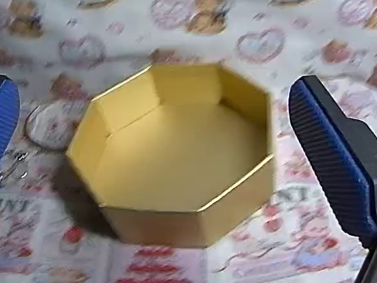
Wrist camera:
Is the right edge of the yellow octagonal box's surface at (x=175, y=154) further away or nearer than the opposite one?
nearer
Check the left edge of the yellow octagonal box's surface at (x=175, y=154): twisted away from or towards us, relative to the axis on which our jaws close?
away from us
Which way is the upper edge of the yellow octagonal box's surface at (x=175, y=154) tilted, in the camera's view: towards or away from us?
away from us
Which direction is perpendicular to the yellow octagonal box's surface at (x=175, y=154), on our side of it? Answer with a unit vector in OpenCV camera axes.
x=-0.14, y=-0.64, z=-0.75
